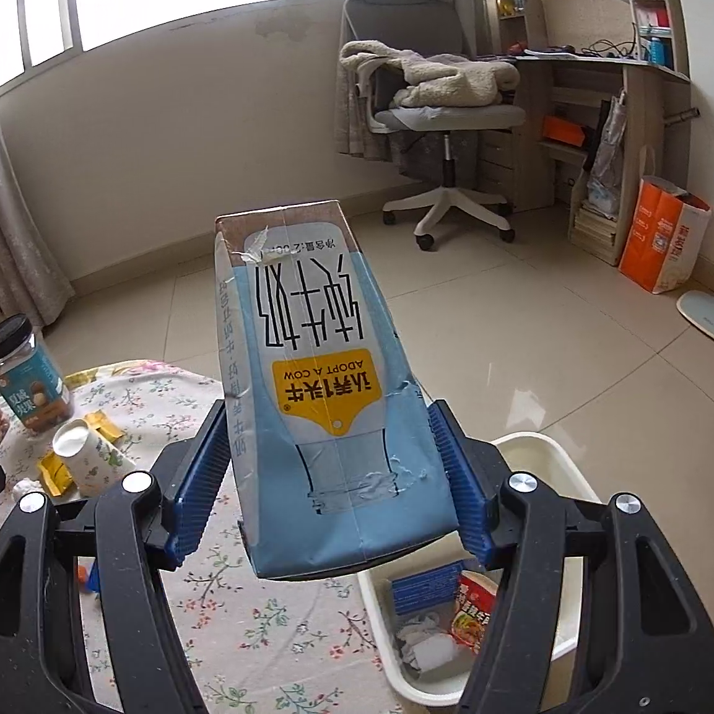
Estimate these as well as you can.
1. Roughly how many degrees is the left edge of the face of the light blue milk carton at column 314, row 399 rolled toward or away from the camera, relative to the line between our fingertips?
toward the camera by 5°
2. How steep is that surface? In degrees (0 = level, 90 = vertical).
27°
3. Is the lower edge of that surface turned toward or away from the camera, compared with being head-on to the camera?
toward the camera
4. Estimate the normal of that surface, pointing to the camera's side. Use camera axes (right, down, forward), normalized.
[0.14, -0.46, -0.88]
